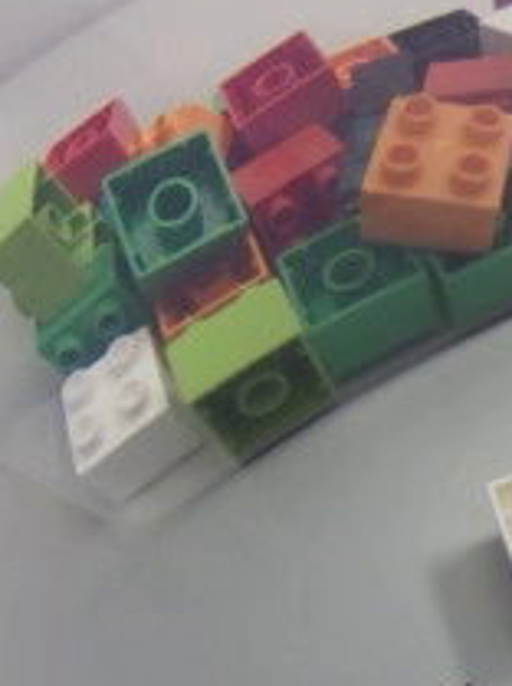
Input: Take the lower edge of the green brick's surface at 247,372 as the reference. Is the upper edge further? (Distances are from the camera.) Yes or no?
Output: No.
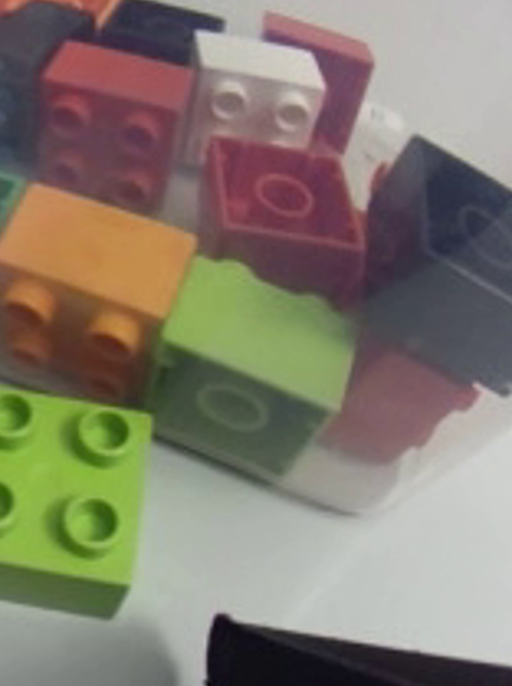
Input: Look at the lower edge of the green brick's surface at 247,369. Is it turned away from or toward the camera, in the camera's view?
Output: Away from the camera.
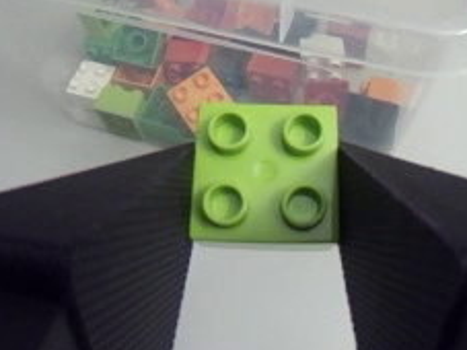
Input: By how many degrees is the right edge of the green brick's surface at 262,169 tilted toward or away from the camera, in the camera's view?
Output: Toward the camera by 2°.
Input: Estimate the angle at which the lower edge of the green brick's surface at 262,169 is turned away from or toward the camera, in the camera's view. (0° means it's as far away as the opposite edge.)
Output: Toward the camera by 8°.
